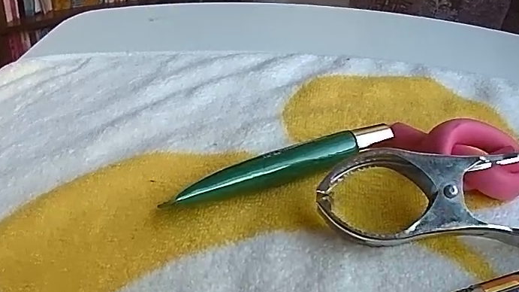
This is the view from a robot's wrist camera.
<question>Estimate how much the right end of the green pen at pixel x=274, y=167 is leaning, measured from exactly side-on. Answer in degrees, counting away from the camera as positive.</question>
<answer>22</answer>
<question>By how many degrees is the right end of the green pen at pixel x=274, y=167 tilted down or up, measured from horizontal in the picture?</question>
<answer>18° up</answer>
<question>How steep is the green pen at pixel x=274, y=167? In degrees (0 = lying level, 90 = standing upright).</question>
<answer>0°</answer>
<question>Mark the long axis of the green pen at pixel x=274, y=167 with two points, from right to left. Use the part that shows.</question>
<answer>x=393, y=133 and x=159, y=208</answer>
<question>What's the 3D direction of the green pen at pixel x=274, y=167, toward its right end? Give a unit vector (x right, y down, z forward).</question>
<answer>[0.91, -0.25, 0.33]</answer>
